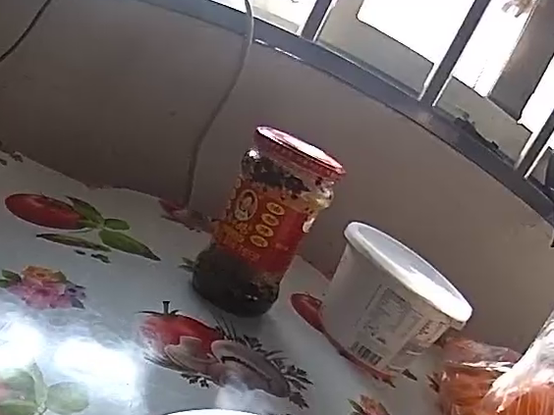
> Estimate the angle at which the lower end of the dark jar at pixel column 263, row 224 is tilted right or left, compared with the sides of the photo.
Left by 26 deg
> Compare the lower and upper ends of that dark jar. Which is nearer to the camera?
The upper end
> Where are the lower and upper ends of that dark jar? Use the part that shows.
column 221, row 308 and column 303, row 140
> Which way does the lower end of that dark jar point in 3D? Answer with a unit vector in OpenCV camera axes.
[-0.43, 0.87, 0.23]
